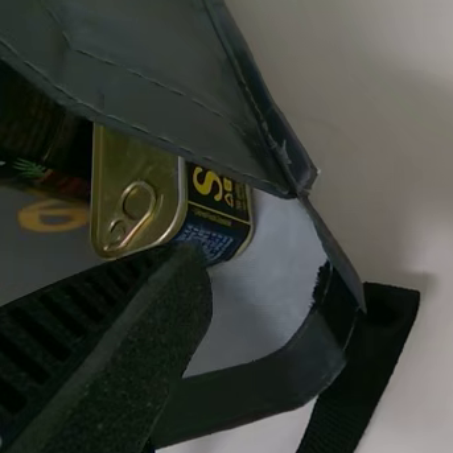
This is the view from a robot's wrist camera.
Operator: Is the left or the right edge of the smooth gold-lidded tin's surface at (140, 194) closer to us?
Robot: Right.
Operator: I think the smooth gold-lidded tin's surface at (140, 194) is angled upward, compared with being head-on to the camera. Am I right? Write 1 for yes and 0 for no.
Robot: 1
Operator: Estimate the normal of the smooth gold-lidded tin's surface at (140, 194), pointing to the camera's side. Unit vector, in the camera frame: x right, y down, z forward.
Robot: x=-0.66, y=-0.24, z=-0.71
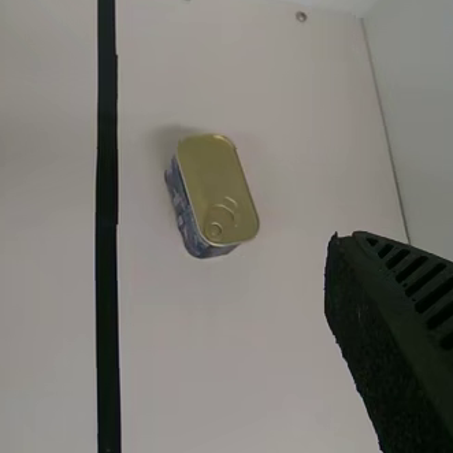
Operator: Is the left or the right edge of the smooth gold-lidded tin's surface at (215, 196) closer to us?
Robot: Left.
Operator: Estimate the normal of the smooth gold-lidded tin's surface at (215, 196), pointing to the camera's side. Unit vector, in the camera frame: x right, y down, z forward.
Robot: x=0.29, y=-0.32, z=-0.90
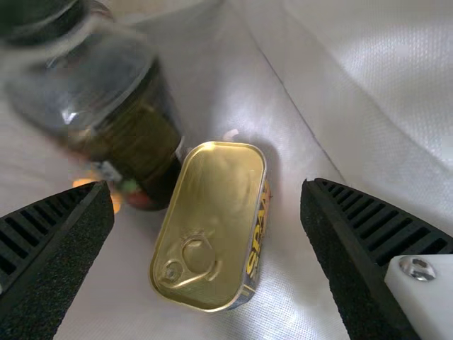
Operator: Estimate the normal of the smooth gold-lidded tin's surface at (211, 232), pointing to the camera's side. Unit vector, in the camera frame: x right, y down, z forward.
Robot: x=-0.12, y=-0.46, z=-0.88
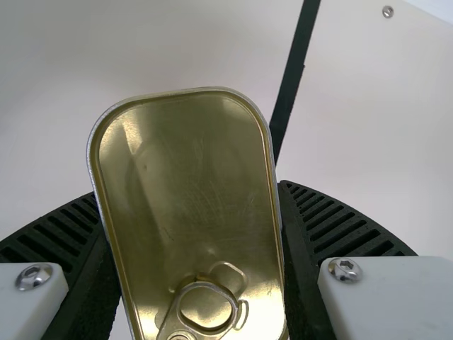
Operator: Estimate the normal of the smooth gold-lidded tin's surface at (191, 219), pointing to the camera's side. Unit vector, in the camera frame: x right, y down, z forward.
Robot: x=0.11, y=0.09, z=-0.99
